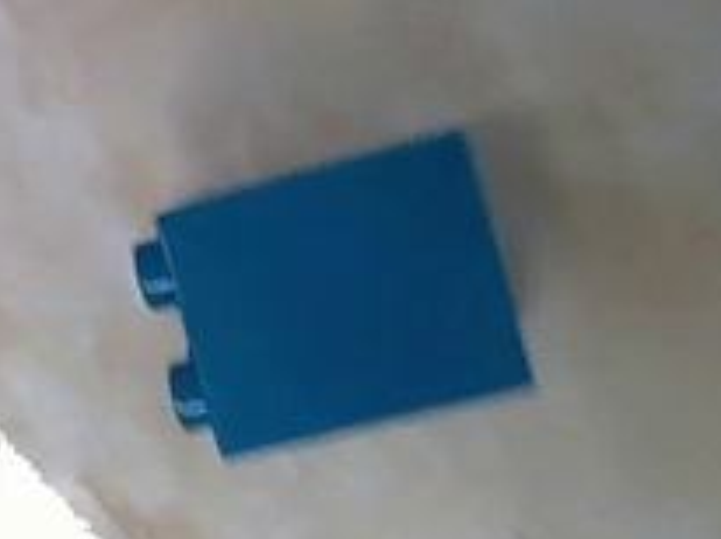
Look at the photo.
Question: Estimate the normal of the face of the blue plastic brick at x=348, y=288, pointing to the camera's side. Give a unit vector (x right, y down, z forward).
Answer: (-0.05, 0.12, -0.99)

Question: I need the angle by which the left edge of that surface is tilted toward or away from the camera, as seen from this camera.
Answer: Away from the camera by 3°

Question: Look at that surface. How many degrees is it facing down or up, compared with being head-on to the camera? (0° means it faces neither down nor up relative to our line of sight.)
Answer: Down by 8°

